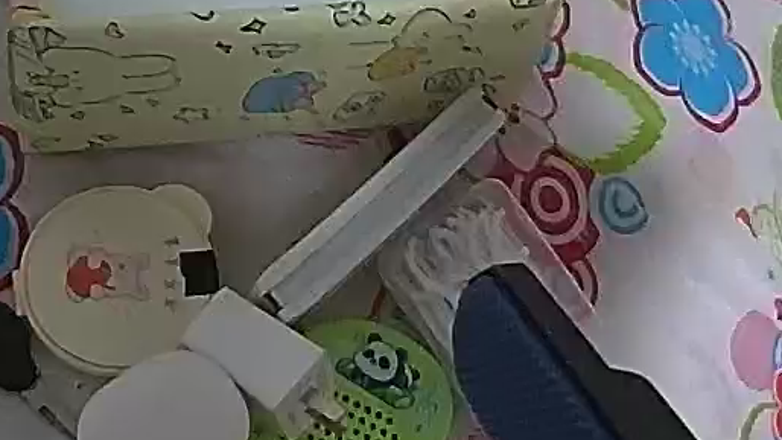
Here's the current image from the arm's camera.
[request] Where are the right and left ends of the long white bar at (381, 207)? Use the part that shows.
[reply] (494, 100) and (264, 309)
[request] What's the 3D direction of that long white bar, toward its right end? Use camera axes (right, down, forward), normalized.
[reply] [0.67, -0.60, 0.44]
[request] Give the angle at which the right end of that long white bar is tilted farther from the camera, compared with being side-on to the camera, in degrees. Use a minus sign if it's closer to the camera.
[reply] 27
